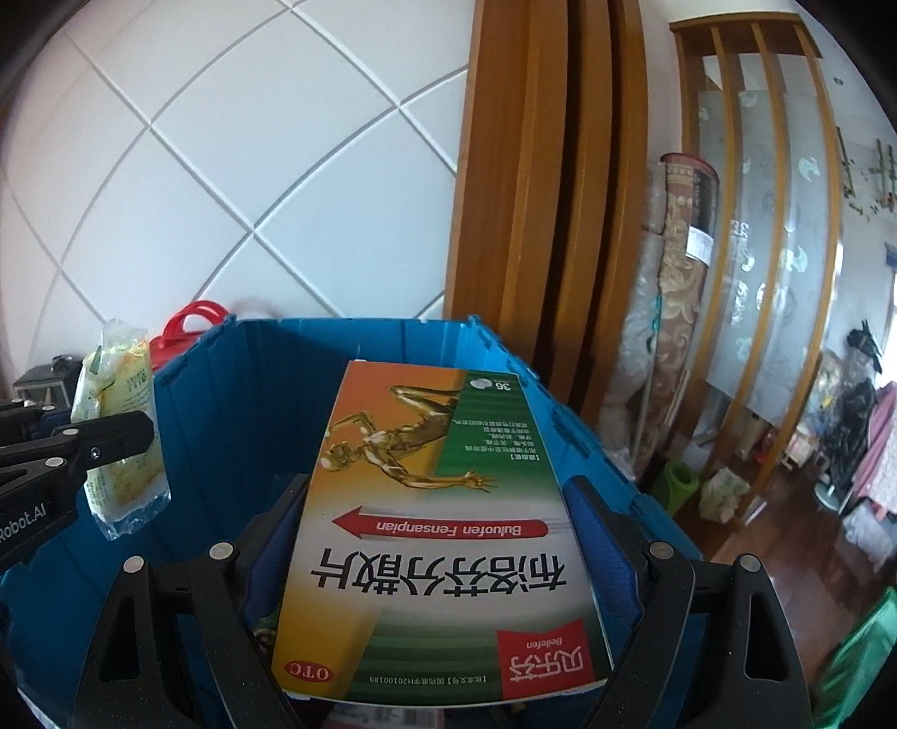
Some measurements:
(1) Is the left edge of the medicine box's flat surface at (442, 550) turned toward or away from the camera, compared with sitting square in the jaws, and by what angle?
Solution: Toward by 5°.
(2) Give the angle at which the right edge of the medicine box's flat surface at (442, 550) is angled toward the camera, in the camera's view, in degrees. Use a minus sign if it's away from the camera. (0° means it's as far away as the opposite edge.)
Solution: -7
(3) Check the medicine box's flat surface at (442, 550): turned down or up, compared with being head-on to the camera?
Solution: Up.
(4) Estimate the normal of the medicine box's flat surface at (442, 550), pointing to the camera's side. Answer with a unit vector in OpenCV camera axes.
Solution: [0.11, -0.86, -0.50]
